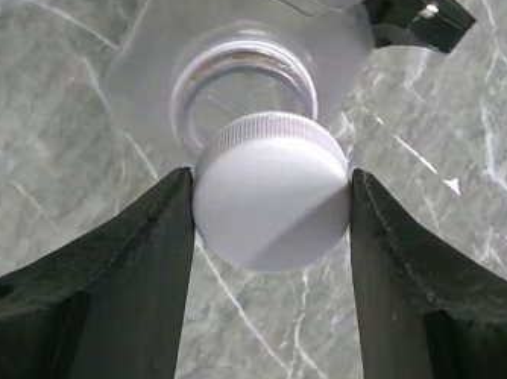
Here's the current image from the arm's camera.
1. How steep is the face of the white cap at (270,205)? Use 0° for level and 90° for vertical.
19 degrees
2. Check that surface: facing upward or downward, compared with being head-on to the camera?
downward
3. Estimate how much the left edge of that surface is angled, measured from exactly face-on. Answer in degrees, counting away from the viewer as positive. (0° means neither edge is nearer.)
-2
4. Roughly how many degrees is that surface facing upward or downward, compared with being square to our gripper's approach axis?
upward by 24 degrees
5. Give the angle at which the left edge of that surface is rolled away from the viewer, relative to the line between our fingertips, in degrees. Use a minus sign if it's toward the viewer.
-4
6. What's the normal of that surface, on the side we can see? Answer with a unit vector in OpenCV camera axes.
(0.00, 0.56, -0.83)
